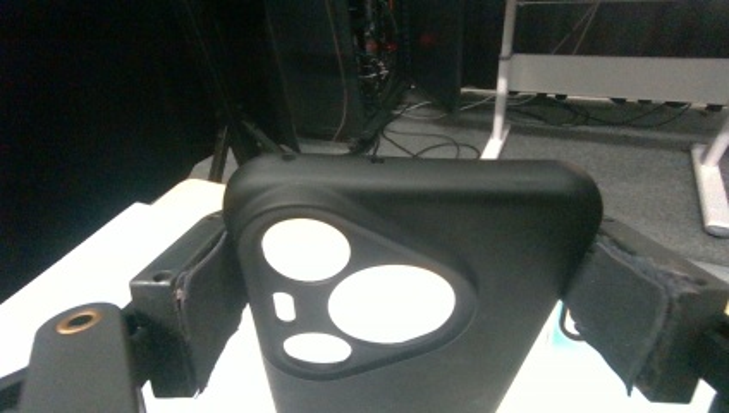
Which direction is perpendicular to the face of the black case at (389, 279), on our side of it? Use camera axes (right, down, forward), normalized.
[0.02, 0.48, -0.87]
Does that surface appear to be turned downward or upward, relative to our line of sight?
Down
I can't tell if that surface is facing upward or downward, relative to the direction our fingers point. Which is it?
Down
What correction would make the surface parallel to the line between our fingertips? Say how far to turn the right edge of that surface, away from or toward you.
Turn it toward me by 1°
